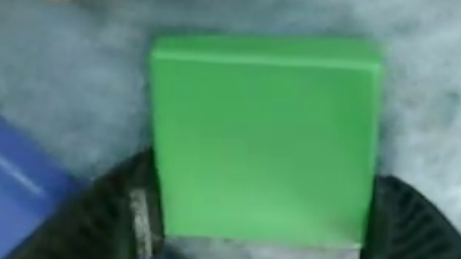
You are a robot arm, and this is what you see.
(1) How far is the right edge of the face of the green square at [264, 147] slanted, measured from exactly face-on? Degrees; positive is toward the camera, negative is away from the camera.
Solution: 6
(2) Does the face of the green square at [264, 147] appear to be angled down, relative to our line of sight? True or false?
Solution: true
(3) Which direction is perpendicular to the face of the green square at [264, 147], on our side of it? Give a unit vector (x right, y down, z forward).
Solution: (-0.12, 0.54, -0.83)
